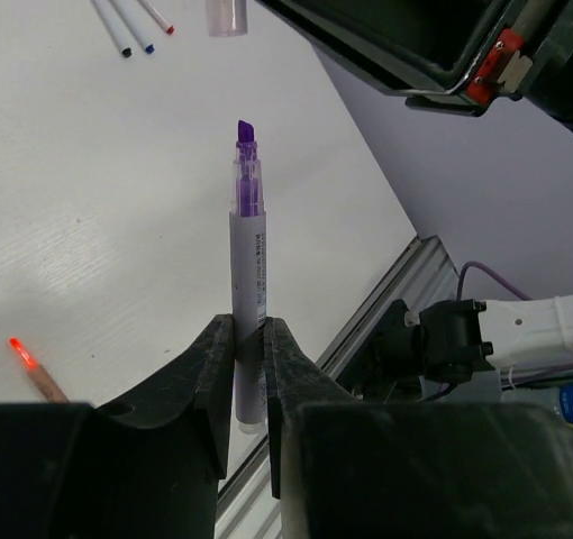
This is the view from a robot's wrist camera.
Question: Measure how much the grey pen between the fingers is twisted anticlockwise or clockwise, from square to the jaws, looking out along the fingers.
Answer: Clockwise by 1°

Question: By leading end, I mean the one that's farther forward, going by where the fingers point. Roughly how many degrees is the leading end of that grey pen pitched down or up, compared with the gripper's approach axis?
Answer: Up by 57°

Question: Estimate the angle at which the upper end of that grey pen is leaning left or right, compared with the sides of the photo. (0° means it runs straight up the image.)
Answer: 0°

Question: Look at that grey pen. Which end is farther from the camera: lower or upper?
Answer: Lower

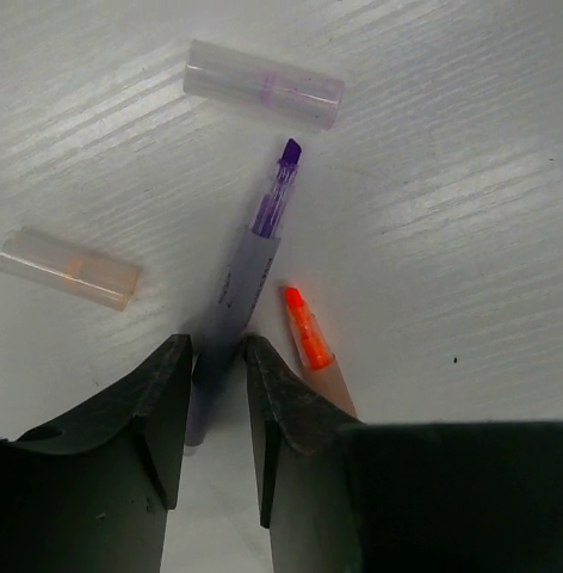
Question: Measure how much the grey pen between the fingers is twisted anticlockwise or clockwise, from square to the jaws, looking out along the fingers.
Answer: Clockwise by 23°

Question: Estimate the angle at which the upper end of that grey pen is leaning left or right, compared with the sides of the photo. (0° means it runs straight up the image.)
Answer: Right by 20°

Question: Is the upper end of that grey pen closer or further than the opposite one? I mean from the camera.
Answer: Closer

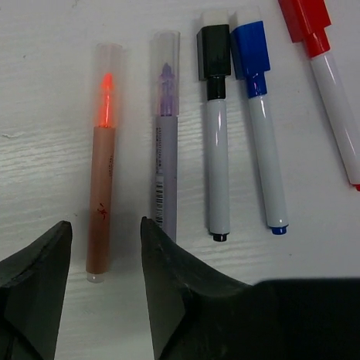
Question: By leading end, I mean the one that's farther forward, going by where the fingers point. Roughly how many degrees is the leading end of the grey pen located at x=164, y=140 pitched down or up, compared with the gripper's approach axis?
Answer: Up by 45°

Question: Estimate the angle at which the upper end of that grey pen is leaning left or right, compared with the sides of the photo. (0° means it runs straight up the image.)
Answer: 0°

